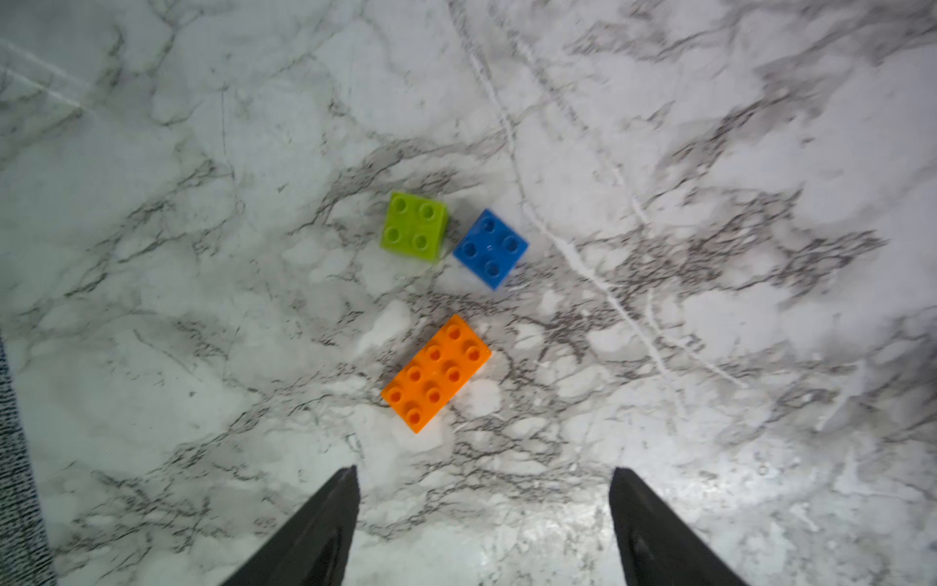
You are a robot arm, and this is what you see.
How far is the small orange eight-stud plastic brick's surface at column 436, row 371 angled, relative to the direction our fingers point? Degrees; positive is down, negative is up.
-27
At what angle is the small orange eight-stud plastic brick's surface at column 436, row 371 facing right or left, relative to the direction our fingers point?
left by 1 degree
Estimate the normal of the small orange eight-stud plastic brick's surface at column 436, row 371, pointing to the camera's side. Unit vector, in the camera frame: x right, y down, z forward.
[-0.05, -0.01, -1.00]
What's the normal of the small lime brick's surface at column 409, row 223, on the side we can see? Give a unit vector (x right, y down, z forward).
[-0.05, 0.01, -1.00]
